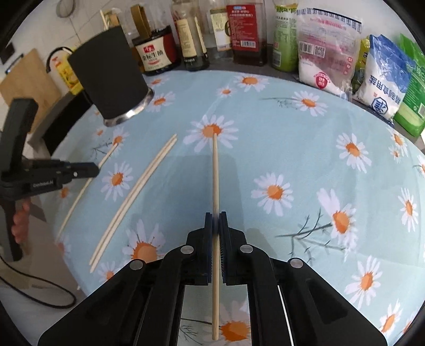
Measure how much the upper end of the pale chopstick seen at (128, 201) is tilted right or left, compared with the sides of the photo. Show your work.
Ends: upper (177, 135); lower (89, 271)
Result: 33 deg right
